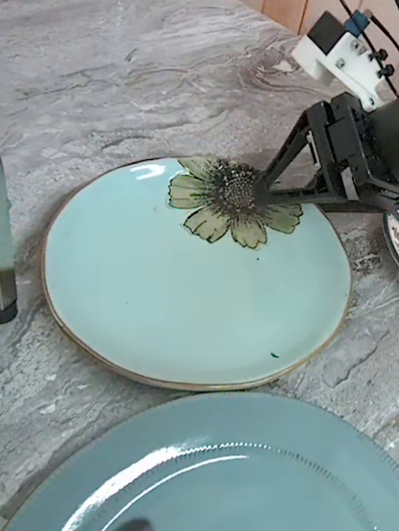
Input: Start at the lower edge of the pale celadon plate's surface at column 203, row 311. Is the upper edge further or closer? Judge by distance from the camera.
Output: Further
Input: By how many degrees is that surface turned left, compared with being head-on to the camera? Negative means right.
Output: -7
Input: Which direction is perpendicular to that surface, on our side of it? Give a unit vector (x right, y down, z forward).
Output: x=0.10, y=-0.67, z=-0.74
